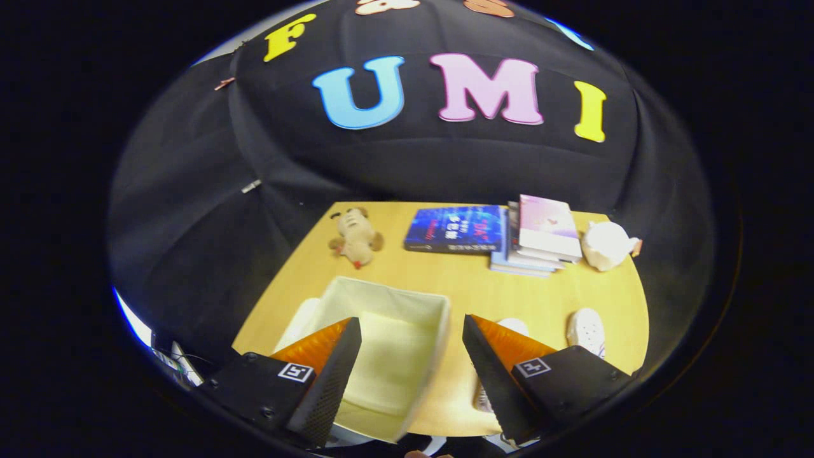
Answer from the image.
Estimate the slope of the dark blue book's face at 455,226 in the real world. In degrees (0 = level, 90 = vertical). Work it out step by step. Normal (right, down, forward): x=-0.29, y=-0.75, z=-0.59
Up: x=-0.17, y=-0.76, z=-0.63
Result: 7 deg
